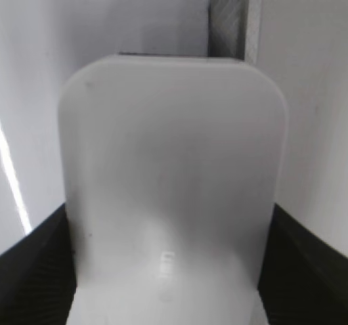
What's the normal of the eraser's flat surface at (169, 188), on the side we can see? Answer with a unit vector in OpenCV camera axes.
x=0.03, y=0.37, z=-0.93

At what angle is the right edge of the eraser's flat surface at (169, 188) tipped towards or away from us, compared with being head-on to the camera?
1° away from us.

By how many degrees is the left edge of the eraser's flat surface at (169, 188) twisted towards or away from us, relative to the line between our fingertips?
1° away from us.

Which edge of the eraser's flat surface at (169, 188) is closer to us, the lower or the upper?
The upper edge.

